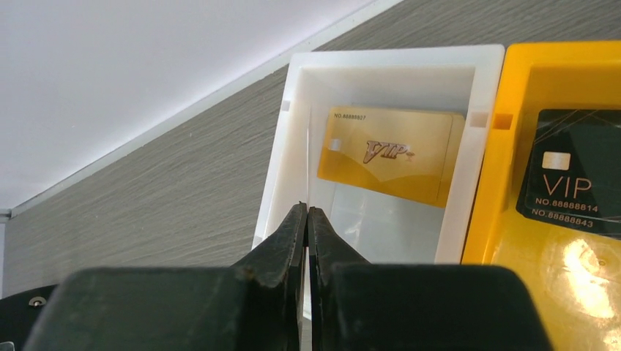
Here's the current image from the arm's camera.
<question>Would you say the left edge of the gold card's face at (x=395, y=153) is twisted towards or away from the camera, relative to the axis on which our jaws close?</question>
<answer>away from the camera</answer>
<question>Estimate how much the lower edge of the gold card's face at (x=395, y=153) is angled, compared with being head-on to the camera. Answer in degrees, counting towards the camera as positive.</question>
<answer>7</answer>
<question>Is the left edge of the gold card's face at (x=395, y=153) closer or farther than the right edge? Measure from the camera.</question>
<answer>farther</answer>
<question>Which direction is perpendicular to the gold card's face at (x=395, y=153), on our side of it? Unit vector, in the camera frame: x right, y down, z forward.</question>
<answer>[-0.54, -0.06, -0.84]</answer>
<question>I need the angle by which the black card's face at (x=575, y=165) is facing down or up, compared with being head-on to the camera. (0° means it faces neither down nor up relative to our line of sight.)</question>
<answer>up by 5 degrees</answer>
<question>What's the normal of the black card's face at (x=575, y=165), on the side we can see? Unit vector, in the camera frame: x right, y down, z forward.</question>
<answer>[-0.54, -0.07, -0.84]</answer>
